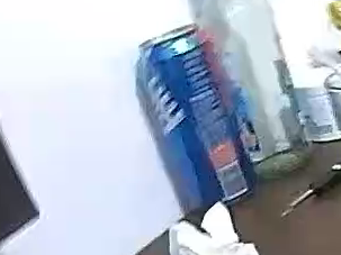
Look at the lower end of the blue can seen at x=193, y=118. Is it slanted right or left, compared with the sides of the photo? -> right
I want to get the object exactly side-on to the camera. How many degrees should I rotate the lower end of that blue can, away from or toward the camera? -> turn it toward the camera by 13°
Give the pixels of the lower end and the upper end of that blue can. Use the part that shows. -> x=219, y=205 and x=167, y=31
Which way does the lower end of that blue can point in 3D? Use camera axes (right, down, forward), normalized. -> (0.31, 0.93, 0.22)
